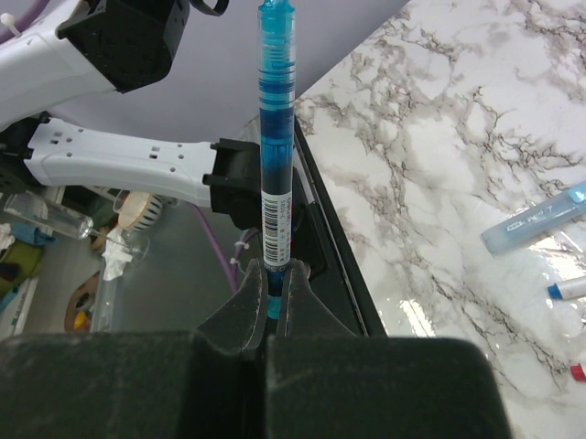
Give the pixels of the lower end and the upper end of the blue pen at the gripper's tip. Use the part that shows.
(277, 319) and (277, 0)
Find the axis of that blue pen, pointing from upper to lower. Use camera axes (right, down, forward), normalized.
(-0.02, 0.84, 0.54)
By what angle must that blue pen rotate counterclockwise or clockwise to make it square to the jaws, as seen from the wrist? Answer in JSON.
{"turn": "counterclockwise", "degrees": 2}
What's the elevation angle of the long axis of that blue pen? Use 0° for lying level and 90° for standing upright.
45 degrees
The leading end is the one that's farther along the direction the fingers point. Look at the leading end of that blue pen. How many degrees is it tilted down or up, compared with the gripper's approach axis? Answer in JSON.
{"direction": "up", "degrees": 73}
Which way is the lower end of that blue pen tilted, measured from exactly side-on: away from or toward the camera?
away
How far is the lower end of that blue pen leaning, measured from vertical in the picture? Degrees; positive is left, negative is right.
0
